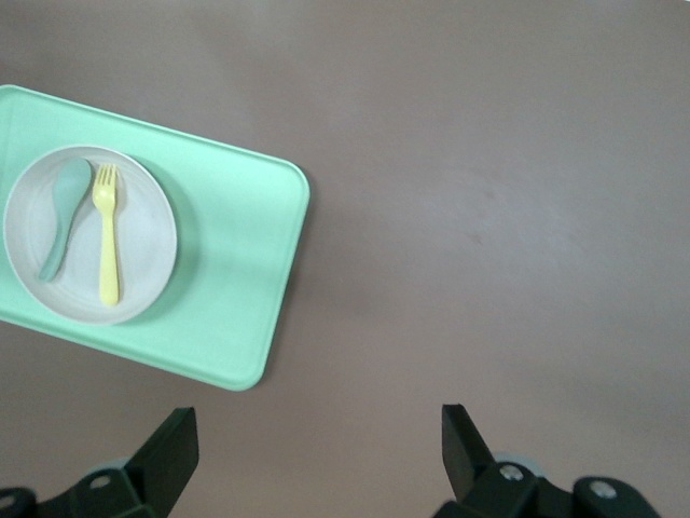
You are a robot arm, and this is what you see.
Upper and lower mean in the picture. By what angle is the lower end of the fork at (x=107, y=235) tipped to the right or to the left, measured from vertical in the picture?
2° to the right.
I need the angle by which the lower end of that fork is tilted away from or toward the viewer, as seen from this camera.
7° away from the viewer.
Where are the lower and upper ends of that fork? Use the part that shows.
(x=110, y=305) and (x=104, y=163)
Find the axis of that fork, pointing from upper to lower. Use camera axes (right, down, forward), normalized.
[-0.05, 0.99, 0.16]
